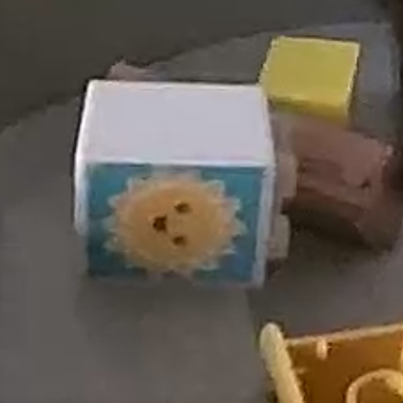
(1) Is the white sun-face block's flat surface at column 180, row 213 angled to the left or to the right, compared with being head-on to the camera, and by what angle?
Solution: to the left by 1°
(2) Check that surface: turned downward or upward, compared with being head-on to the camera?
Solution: downward
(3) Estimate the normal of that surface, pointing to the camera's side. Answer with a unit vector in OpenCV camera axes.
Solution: (0.00, 0.62, -0.78)
